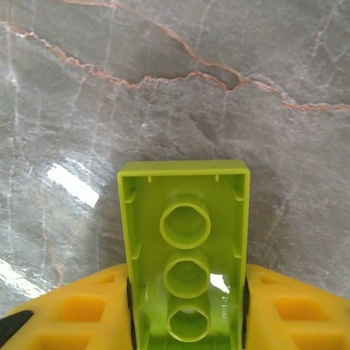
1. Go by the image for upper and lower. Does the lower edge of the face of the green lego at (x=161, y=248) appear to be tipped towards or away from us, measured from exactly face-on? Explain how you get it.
Normal (right, down, forward): [-0.07, 0.33, -0.94]
Result: away
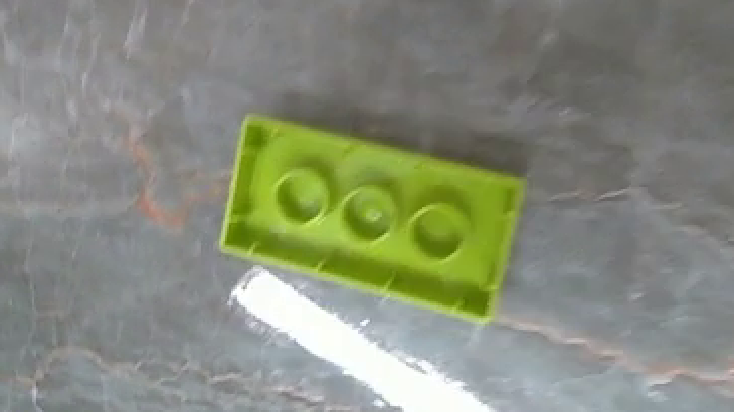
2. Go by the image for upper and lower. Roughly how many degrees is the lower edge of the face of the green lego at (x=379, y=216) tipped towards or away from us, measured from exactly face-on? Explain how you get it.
Normal (right, down, forward): [-0.25, 0.15, -0.96]
Result: away by 9°
